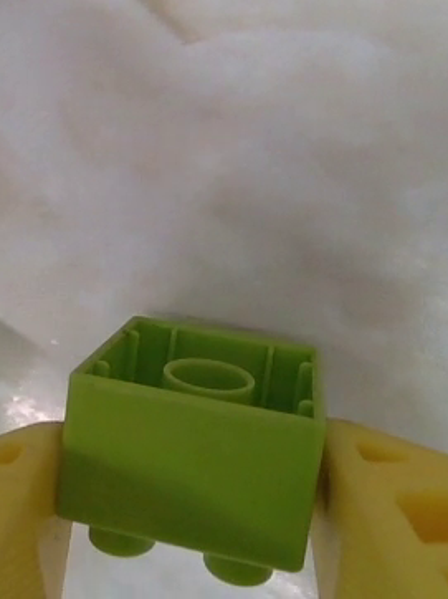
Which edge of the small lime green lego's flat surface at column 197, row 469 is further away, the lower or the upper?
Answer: lower
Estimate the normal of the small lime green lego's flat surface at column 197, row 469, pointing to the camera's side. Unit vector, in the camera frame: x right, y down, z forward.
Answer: x=-0.09, y=0.20, z=-0.97
